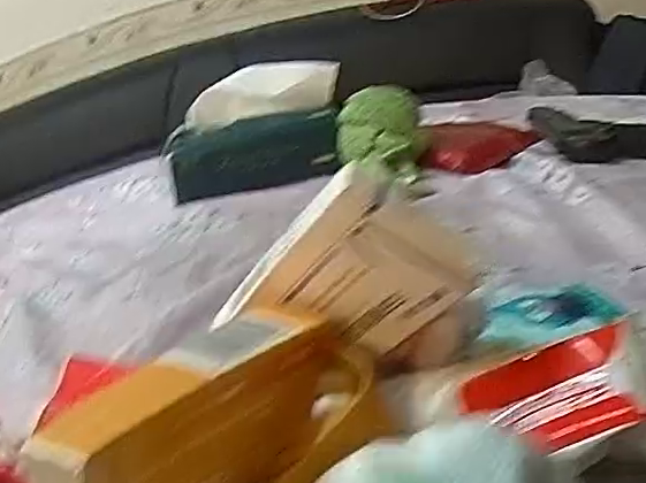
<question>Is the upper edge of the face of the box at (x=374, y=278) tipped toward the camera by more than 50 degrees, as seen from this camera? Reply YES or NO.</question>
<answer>NO</answer>
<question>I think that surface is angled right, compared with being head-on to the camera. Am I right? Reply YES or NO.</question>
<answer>NO</answer>
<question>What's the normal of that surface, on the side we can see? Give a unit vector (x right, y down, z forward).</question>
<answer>[-0.25, 0.53, -0.81]</answer>
